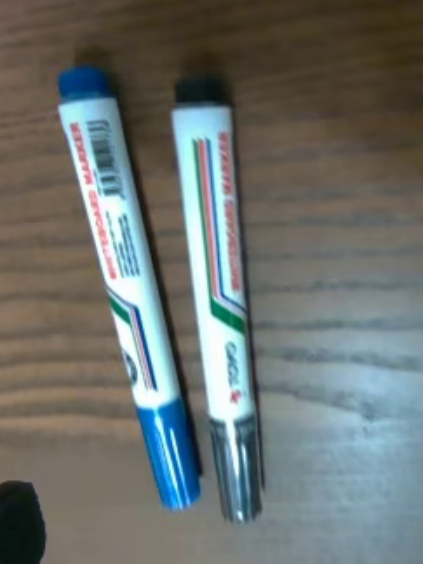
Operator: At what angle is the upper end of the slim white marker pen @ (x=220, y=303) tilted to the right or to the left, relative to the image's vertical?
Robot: Left by 6°.
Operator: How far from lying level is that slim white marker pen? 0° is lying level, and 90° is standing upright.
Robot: 0°.
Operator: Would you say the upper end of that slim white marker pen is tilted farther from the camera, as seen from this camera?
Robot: No.
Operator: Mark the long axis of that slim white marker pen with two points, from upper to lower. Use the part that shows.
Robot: (x=197, y=77) and (x=244, y=522)
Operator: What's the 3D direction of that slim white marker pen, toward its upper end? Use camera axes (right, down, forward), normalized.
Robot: (-0.10, -0.96, -0.25)
